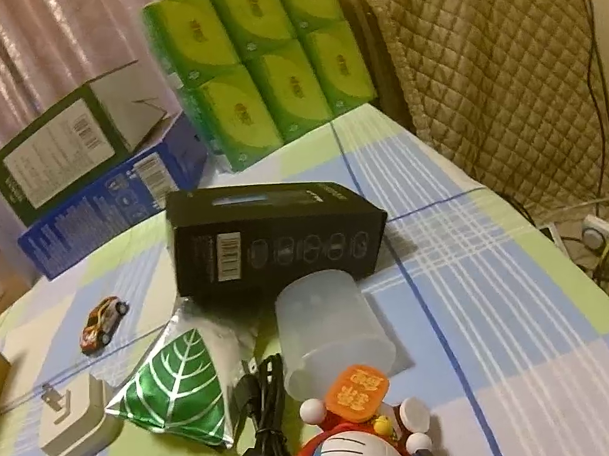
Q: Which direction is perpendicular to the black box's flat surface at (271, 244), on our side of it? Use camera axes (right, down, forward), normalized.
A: x=0.35, y=0.23, z=-0.91
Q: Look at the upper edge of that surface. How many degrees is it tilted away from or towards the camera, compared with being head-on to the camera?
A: 16 degrees towards the camera
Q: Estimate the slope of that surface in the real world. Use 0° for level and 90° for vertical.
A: 85 degrees
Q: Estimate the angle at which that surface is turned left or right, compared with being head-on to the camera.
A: 17 degrees right
